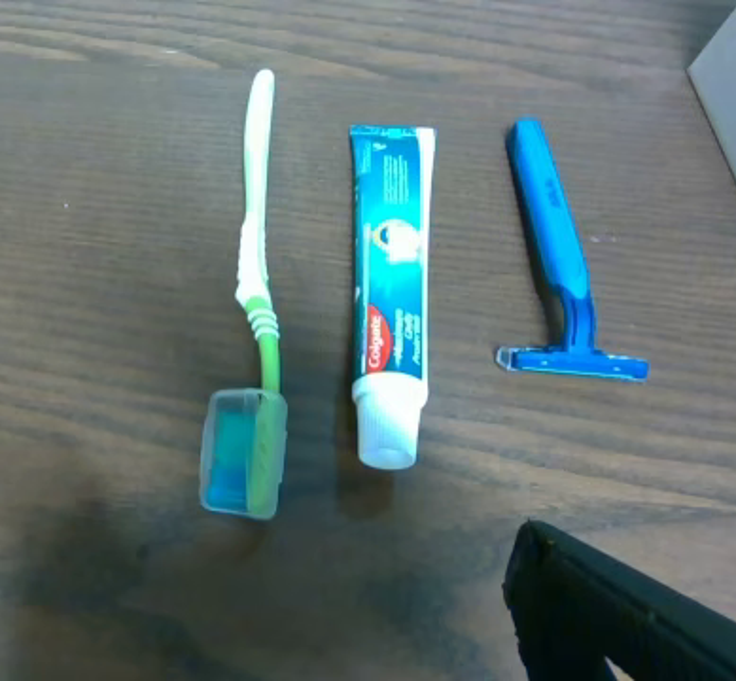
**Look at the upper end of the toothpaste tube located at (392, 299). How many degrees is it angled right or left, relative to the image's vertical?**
right by 2°

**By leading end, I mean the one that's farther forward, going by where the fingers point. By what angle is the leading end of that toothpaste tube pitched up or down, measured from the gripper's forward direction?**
up by 33°

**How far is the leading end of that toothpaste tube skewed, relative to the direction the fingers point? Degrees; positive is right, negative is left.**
12

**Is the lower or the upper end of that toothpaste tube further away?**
upper

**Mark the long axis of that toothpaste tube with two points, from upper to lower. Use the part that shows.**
(398, 123) and (386, 468)

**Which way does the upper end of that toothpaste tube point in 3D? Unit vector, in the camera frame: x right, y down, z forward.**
(0.05, -0.84, 0.54)

